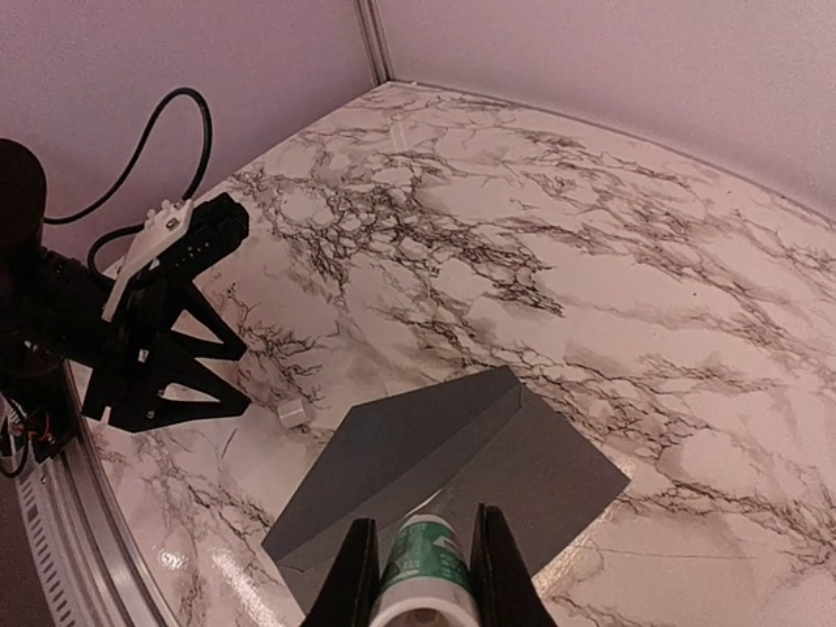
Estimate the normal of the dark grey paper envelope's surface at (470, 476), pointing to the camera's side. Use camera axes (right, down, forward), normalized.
(-0.17, -0.64, -0.75)
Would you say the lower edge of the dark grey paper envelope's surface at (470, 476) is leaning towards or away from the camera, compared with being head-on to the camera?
Towards.
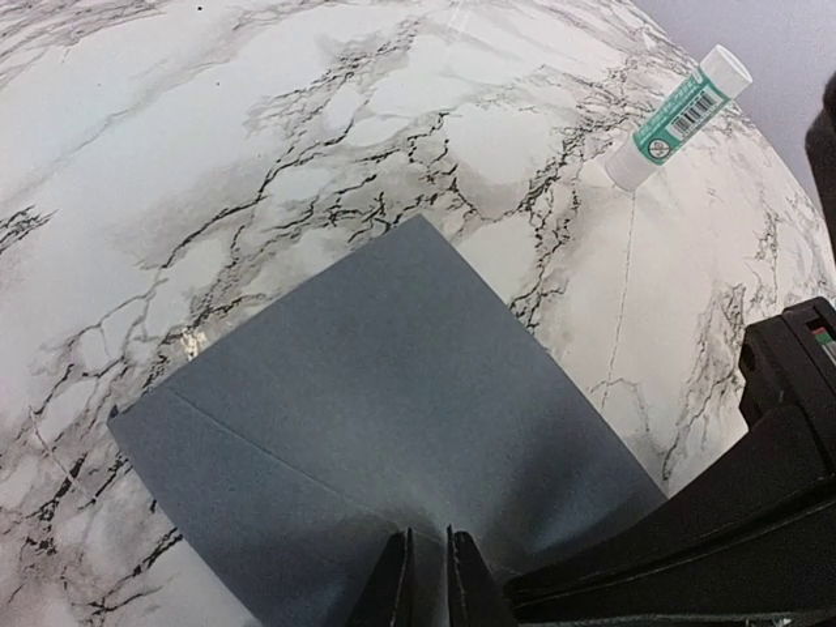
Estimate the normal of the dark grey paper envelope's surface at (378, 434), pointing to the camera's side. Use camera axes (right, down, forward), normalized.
(0.30, -0.40, -0.87)
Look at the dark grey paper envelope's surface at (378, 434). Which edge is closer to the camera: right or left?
Left.
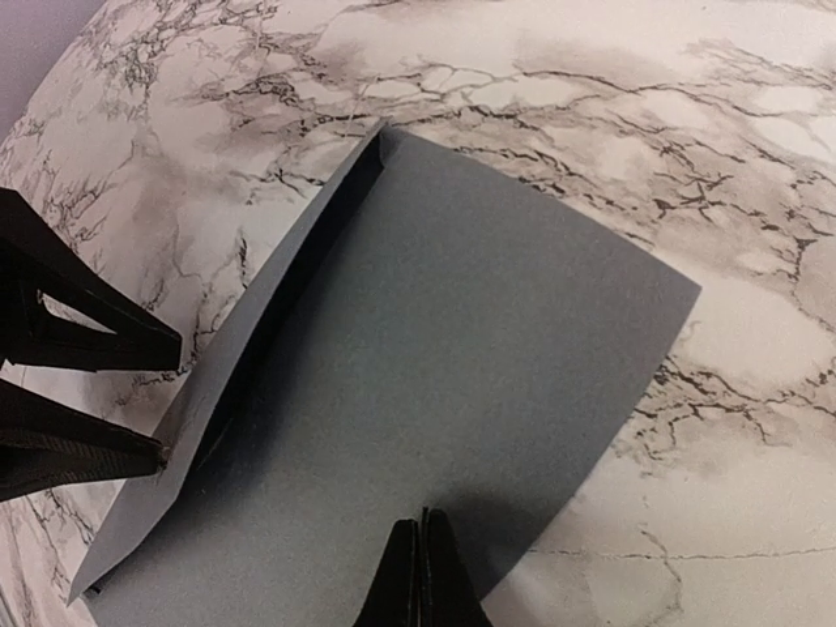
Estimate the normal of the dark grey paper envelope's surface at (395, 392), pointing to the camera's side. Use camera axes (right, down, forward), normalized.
(-0.28, -0.29, -0.92)
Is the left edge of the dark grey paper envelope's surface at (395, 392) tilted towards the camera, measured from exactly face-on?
No.
